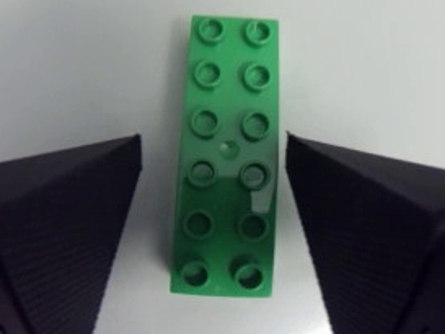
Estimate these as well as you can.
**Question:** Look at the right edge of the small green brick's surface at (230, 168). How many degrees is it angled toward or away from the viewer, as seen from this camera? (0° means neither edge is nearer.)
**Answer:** 1° away.

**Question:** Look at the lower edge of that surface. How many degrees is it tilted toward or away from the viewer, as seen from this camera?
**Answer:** 5° toward.

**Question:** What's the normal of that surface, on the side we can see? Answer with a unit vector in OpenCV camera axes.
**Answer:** x=0.00, y=-0.09, z=-1.00

